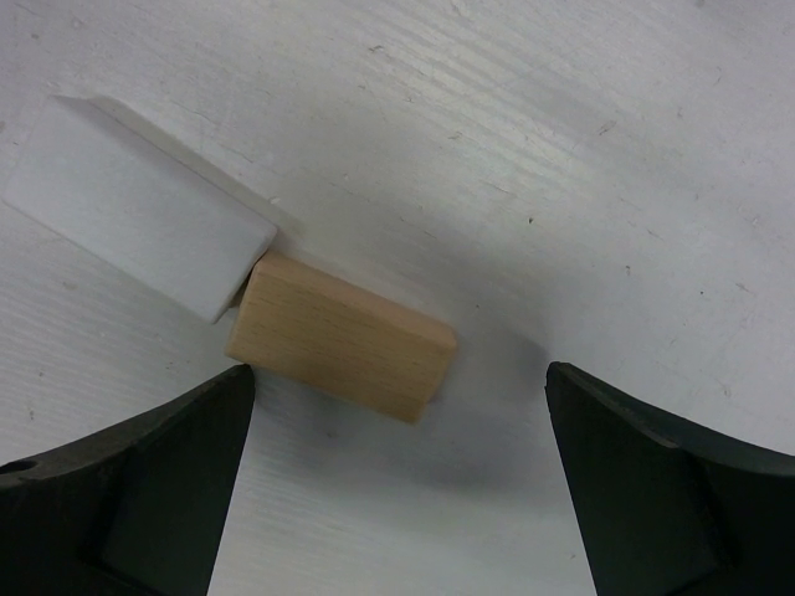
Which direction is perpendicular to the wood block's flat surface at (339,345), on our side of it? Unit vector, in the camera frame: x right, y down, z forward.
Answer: [0.04, 0.31, -0.95]
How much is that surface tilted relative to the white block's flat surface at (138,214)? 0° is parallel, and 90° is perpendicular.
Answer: 1 degree.
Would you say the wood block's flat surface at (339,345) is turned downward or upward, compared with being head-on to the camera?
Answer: Downward.
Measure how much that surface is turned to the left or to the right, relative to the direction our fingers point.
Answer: To the right by 4 degrees.
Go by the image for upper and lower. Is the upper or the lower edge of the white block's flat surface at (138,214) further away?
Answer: The lower edge.
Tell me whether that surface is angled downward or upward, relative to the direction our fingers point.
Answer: Upward.
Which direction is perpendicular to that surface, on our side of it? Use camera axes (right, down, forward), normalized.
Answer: [0.05, 0.29, -0.96]
